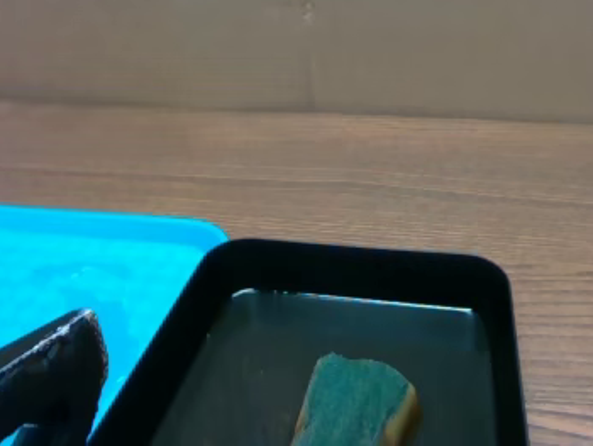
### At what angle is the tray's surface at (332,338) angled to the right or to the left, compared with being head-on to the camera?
5° to the left.

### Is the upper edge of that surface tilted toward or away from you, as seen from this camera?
Away from me.

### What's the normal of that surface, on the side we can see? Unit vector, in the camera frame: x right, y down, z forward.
(-0.09, -0.82, -0.56)

